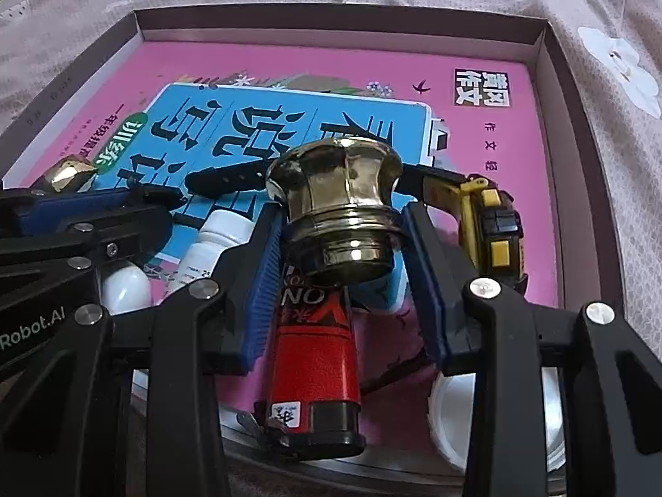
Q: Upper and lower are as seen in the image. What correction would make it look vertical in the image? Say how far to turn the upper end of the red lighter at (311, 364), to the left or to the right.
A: Turn it 1° to the left
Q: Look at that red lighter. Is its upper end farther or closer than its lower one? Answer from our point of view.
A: Farther
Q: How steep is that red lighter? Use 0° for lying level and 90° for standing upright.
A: 24°
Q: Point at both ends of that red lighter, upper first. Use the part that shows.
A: (314, 266) and (310, 459)
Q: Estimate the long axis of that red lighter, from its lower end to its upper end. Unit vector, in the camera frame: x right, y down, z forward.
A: [-0.01, -0.62, 0.78]
